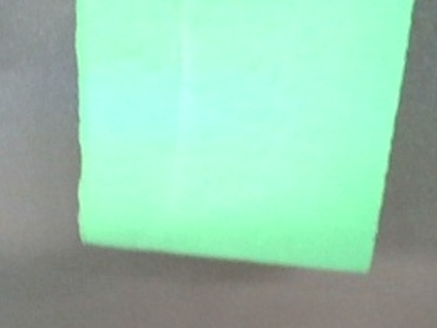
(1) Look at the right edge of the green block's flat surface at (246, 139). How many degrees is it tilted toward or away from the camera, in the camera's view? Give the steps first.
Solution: Normal (right, down, forward): [-0.13, 0.10, -0.99]
Result: Toward the camera by 5 degrees.
